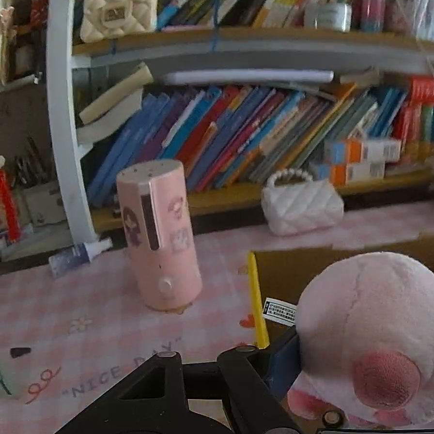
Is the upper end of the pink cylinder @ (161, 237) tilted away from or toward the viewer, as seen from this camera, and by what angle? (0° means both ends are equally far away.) 25° toward
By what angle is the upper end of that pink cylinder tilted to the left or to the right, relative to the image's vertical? 10° left
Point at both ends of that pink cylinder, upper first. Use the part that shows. (151, 160) and (177, 312)
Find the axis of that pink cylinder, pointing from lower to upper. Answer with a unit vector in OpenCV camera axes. [-0.10, -0.92, -0.38]
